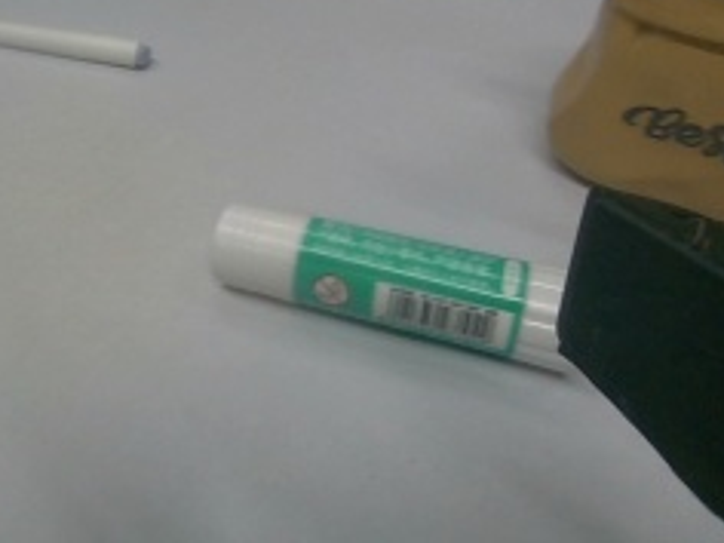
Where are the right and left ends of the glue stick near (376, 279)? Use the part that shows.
(567, 329) and (213, 236)

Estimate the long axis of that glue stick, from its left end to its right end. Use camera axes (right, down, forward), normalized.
x=0.96, y=0.24, z=-0.12

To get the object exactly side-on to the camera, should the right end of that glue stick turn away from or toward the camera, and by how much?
Turn it 6 degrees away from the camera.

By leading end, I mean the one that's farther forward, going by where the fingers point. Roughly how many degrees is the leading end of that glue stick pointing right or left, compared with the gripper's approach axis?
63 degrees left.

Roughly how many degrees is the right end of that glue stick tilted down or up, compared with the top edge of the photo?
15 degrees down.

